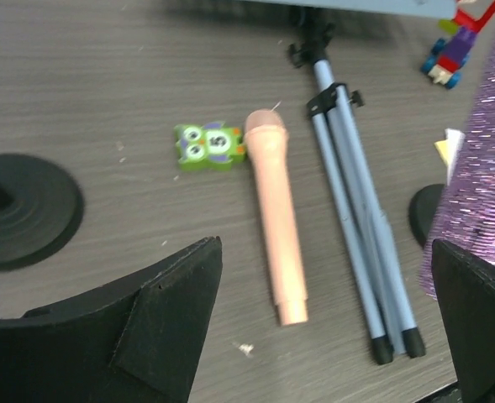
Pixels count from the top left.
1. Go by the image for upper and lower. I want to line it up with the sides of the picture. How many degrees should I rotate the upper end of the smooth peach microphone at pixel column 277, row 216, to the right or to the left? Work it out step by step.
Ends: upper column 262, row 109; lower column 291, row 324
Result: Turn it to the right by 8°
